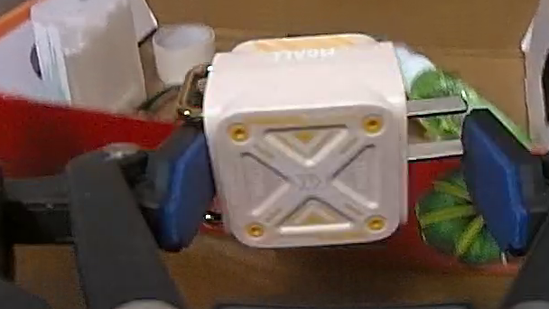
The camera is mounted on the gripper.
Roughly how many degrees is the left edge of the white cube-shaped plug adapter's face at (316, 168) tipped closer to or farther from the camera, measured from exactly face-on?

closer by 4 degrees

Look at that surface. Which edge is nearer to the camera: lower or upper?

upper

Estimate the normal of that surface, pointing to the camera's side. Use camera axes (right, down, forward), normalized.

[0.00, 0.54, -0.84]

